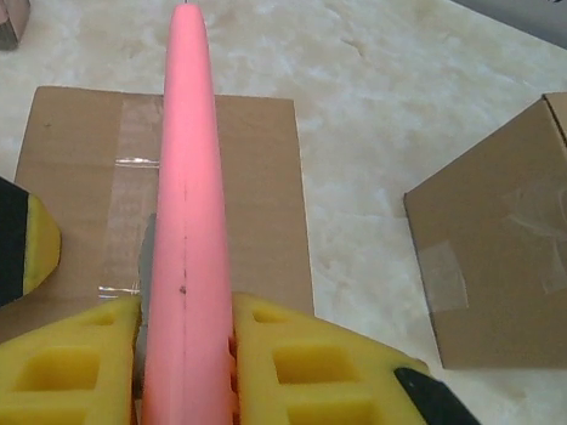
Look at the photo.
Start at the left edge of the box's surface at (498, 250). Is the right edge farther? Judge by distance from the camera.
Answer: No
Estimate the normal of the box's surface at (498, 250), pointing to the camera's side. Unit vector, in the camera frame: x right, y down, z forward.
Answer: [-0.97, 0.02, -0.24]
